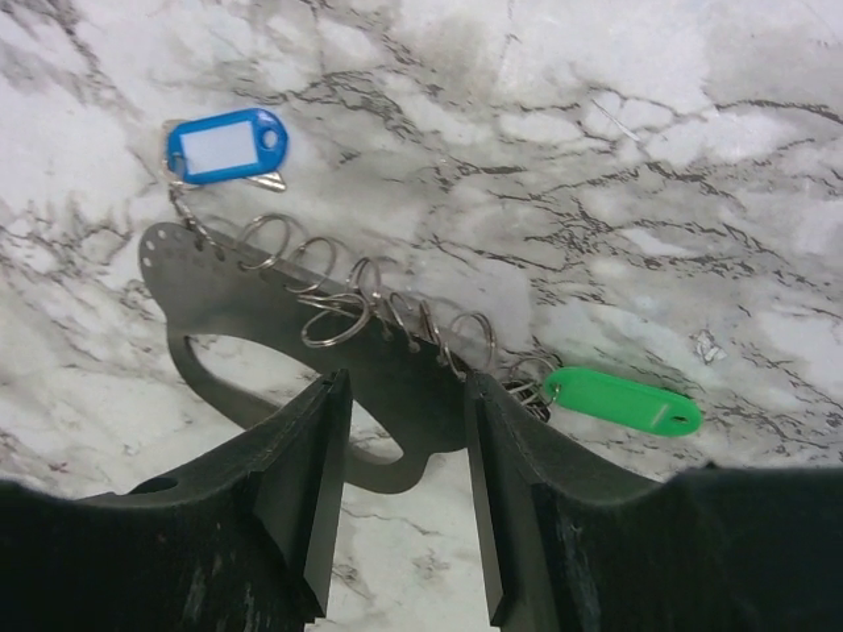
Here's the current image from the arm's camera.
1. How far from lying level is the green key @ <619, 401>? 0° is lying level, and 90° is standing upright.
2 degrees.
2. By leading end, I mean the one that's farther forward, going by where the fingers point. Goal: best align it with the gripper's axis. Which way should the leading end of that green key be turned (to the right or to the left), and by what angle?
Turn it right by 69 degrees.
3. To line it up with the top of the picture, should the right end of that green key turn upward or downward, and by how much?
Turn it up by 16 degrees.
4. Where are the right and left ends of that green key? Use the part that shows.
<701, 424> and <544, 379>
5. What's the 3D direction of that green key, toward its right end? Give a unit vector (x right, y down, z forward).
(0.93, 0.25, -0.27)
